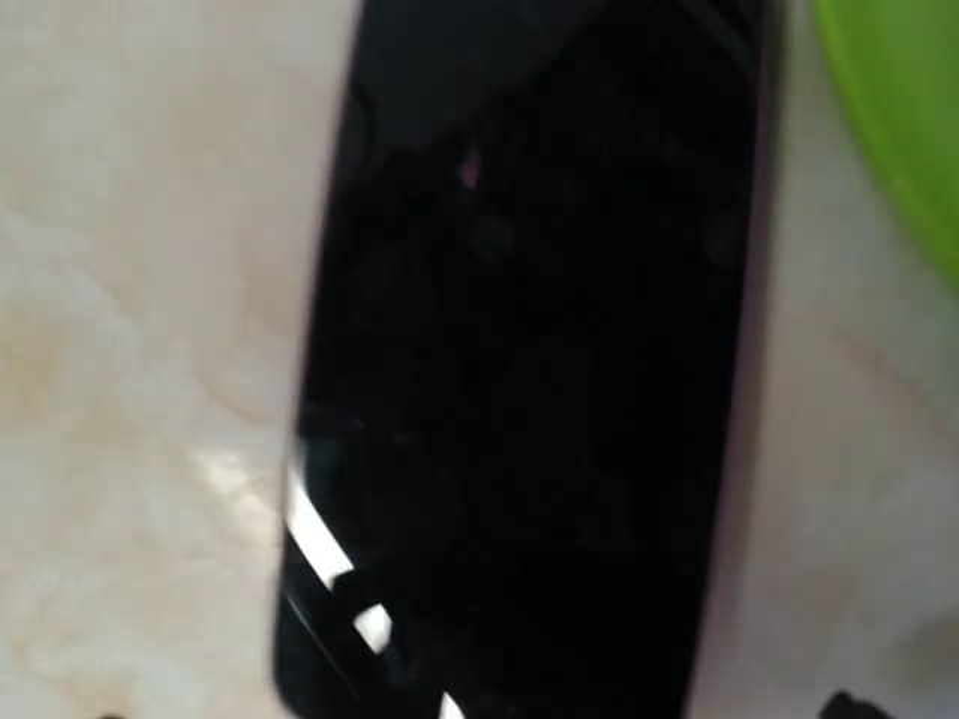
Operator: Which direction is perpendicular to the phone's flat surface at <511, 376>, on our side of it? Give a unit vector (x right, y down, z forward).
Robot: x=-0.22, y=-0.05, z=-0.98
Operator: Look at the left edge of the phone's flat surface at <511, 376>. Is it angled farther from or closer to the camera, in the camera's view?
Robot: Farther
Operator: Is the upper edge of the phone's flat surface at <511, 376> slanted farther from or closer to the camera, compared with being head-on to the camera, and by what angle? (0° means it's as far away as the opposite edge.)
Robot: 2° farther
